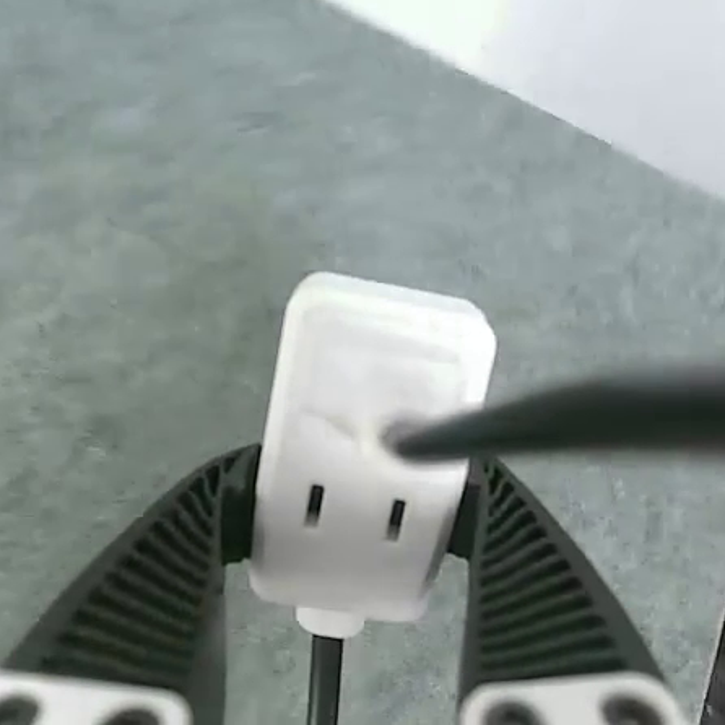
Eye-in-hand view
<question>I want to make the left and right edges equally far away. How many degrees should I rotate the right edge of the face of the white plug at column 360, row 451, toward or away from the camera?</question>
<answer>Turn it away from the camera by 4°</answer>
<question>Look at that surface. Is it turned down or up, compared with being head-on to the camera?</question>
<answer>Down</answer>
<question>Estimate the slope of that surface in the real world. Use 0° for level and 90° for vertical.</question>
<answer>38°</answer>
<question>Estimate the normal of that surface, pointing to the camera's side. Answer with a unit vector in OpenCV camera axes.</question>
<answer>x=-0.07, y=0.25, z=-0.97</answer>
